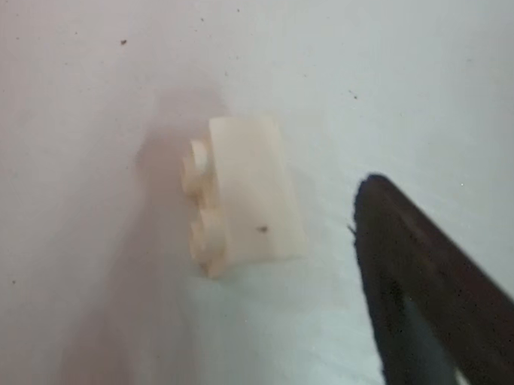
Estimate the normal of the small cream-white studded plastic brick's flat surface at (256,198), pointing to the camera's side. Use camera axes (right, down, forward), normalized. x=0.27, y=-0.21, z=-0.94
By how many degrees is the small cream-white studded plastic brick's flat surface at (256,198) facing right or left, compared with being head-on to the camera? 16° right
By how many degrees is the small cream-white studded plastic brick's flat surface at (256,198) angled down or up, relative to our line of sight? 12° up
